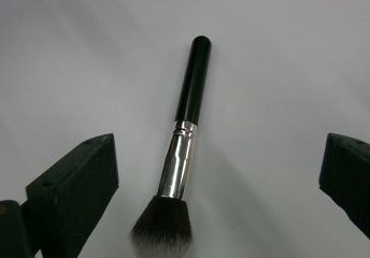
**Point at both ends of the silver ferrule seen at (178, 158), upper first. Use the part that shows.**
(186, 121) and (170, 197)

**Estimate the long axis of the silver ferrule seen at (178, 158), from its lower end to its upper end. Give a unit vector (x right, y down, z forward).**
(0.19, -0.90, 0.40)

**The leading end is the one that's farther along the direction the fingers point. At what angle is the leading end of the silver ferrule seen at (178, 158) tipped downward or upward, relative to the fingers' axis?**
48° up

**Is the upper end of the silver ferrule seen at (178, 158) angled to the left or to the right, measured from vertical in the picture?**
right

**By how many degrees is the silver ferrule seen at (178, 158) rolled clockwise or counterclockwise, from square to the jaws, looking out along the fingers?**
12° CW

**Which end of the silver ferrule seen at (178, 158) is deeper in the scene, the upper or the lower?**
upper

